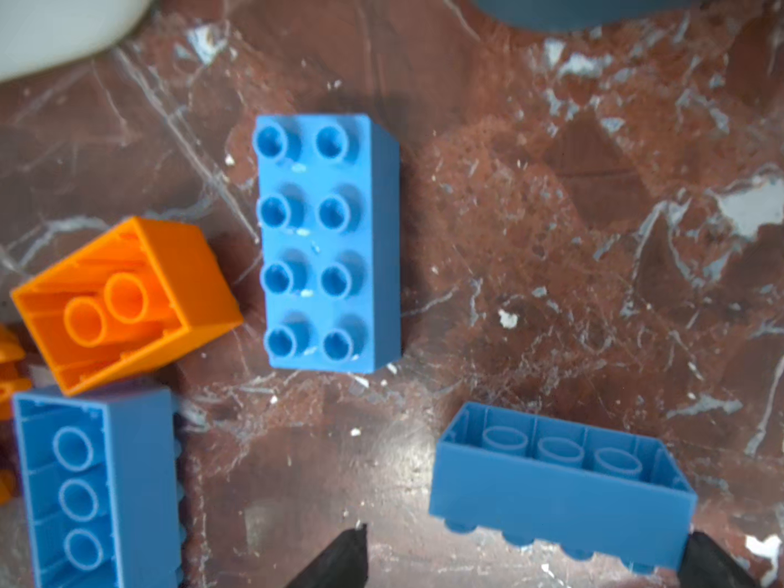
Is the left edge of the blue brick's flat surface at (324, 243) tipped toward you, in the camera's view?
No.
